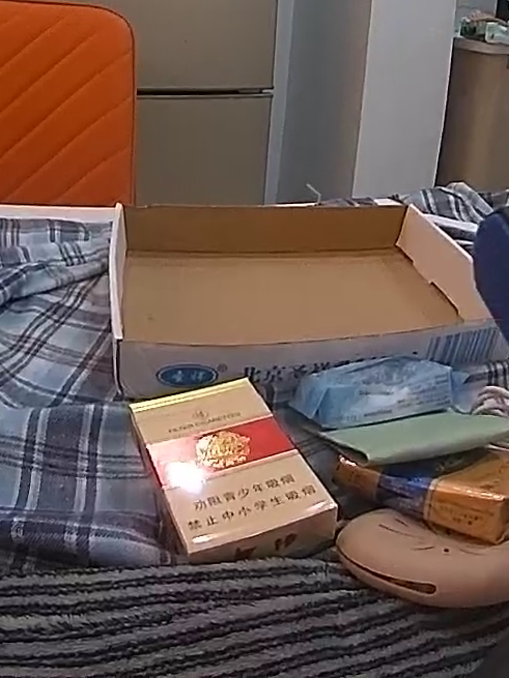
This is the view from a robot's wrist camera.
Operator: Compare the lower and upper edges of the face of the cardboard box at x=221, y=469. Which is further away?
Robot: the upper edge
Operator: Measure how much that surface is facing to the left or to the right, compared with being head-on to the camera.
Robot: to the left by 3 degrees
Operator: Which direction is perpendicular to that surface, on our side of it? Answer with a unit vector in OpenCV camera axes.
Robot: x=-0.02, y=-0.80, z=-0.60
